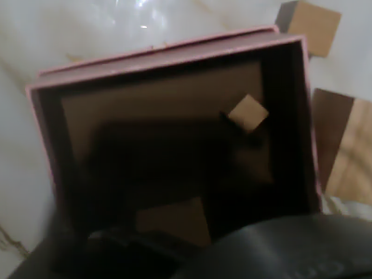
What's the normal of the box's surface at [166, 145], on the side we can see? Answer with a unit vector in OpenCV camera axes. (0.11, 0.20, -0.97)
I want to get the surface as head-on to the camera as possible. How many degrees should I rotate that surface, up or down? Turn it up by 12°
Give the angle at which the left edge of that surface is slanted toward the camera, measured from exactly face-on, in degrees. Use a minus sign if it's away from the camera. 4
